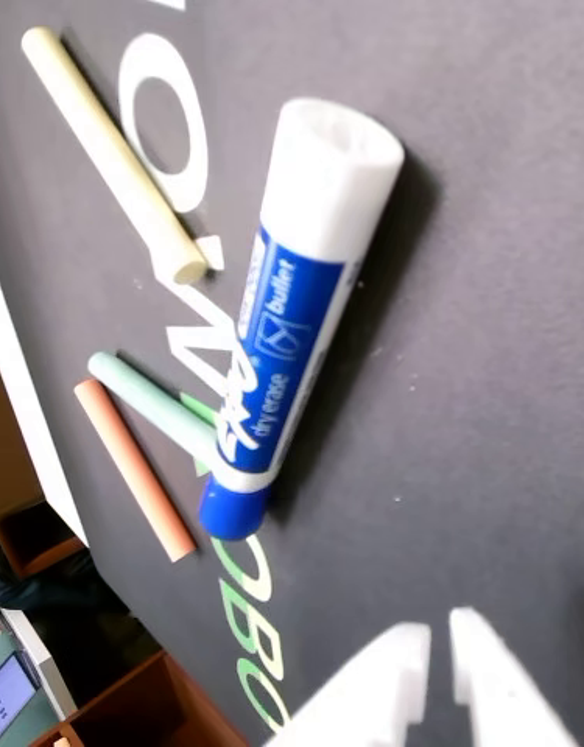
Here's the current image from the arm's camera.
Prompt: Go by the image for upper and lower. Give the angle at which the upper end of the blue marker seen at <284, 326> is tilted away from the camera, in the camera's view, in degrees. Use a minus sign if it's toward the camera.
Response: -49

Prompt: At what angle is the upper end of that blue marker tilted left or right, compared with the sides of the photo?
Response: right by 15 deg

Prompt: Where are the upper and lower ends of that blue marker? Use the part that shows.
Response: <343, 106> and <225, 539>

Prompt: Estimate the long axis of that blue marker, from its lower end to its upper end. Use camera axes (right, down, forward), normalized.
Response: [0.20, -0.67, -0.71]

